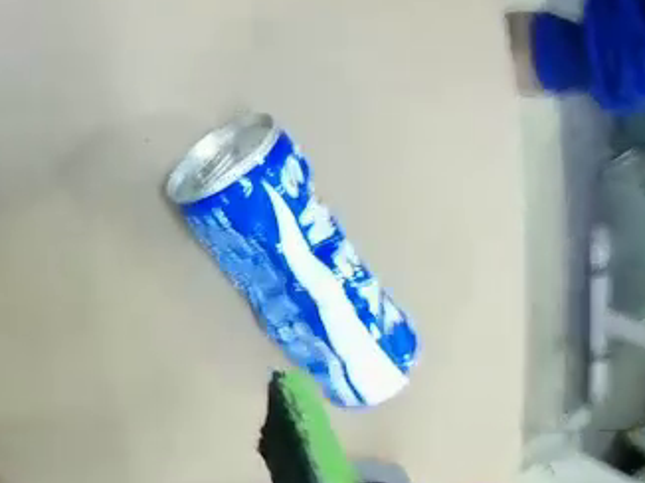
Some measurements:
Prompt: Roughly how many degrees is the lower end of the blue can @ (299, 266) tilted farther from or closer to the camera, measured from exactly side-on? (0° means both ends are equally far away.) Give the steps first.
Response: Ends: lower (390, 397); upper (204, 137)
Axis, upper to lower (right, down, forward): (0.52, 0.74, 0.44)
Result: 28° farther

